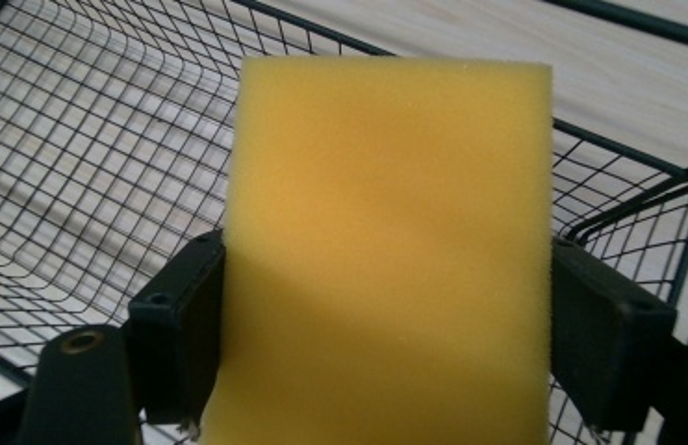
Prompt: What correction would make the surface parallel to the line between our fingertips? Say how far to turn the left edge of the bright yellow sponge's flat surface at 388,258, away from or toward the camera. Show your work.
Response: Normal (right, down, forward): (-0.04, -0.05, -1.00)
Line between the fingertips: (1.00, 0.01, 0.02)
Result: Turn it toward the camera by 4 degrees.

